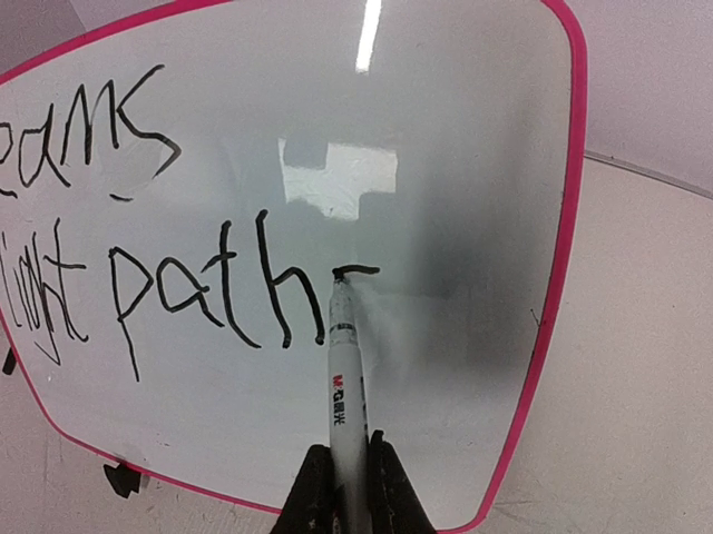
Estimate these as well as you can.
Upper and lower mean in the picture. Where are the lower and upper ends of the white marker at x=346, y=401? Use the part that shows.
x=354, y=533 and x=340, y=269
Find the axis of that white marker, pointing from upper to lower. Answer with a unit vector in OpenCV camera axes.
(0.06, 0.62, -0.78)
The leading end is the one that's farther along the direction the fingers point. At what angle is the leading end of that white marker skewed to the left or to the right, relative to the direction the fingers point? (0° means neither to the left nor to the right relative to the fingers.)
3 deg left
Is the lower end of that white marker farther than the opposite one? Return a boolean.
False
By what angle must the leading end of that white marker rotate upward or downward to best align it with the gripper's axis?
Turn it 12 deg down
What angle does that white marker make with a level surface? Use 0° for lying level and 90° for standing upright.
19 deg
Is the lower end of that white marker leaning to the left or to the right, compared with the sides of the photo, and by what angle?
3 deg right
